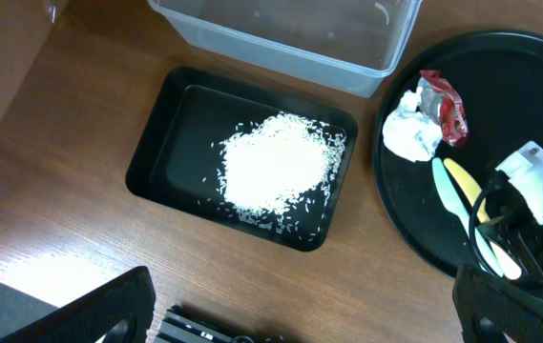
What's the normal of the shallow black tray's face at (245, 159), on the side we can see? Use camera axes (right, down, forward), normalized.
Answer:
(-0.13, -0.16, -0.98)
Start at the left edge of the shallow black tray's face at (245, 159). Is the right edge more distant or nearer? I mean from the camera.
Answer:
nearer
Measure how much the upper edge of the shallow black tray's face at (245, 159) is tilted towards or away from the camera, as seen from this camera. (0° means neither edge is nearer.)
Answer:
12° away
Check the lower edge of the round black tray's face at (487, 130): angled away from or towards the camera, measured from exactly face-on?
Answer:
towards
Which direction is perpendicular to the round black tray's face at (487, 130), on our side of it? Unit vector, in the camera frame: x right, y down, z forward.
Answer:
(-0.13, -0.16, -0.98)
